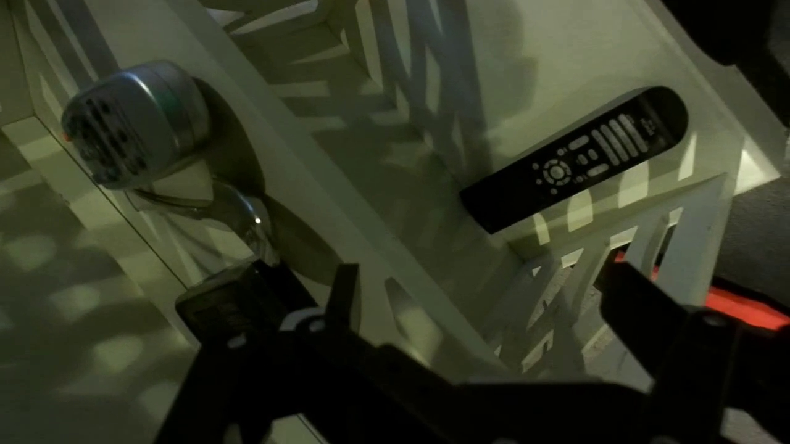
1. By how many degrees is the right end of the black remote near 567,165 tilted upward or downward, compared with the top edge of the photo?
28 degrees up
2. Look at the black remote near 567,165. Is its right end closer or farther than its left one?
Closer
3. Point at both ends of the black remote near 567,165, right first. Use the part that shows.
683,103 and 470,216
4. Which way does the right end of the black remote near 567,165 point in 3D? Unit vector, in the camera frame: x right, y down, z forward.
(0.49, -0.33, -0.81)
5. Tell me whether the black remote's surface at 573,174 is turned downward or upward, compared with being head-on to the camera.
Down
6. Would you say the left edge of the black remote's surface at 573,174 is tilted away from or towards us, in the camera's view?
Away
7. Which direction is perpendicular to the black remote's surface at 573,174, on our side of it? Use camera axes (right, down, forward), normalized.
(-0.65, 0.48, -0.59)
